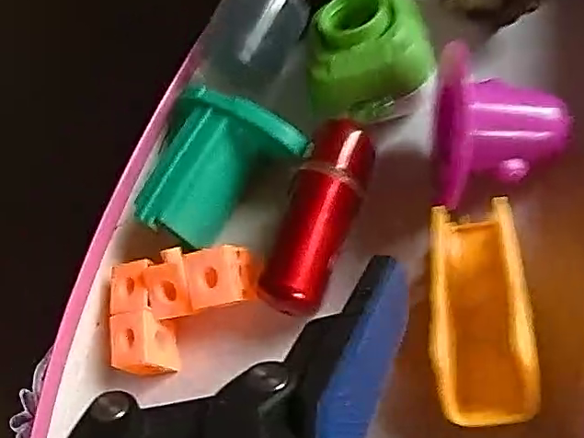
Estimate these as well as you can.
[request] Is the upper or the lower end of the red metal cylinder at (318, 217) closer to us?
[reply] Lower.
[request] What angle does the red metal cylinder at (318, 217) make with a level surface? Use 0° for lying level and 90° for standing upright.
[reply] 3°.
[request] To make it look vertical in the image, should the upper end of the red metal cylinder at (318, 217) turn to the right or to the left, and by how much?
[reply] Turn it left by 19°.
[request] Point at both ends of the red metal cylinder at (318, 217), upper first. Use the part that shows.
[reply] (354, 122) and (286, 313)
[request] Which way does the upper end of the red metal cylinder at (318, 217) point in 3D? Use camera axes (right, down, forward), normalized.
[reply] [0.35, -0.89, 0.30]
